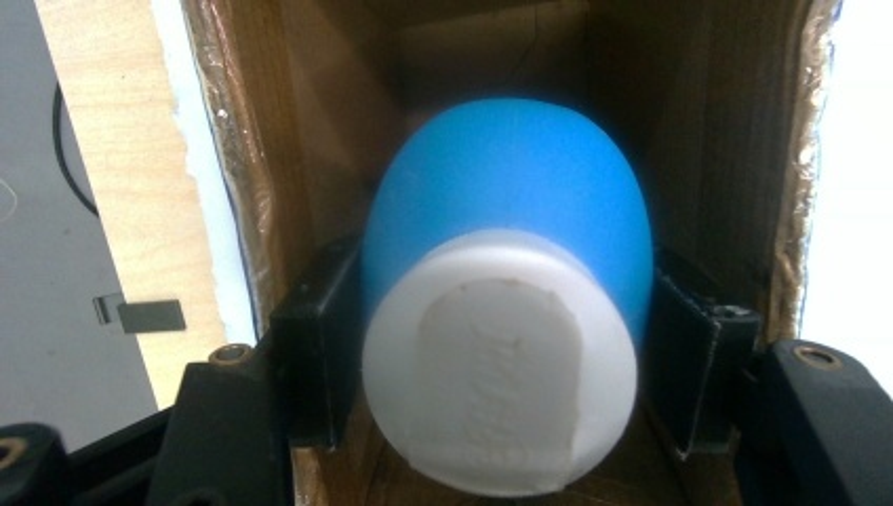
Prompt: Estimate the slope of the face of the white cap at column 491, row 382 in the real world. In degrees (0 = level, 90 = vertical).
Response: 3°

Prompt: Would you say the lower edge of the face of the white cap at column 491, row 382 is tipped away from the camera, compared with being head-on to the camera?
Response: yes

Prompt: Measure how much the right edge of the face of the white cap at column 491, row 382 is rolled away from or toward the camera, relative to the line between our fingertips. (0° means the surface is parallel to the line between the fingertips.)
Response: 6° toward the camera

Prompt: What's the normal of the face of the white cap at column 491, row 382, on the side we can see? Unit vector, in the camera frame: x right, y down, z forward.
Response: [-0.10, 0.22, -0.97]

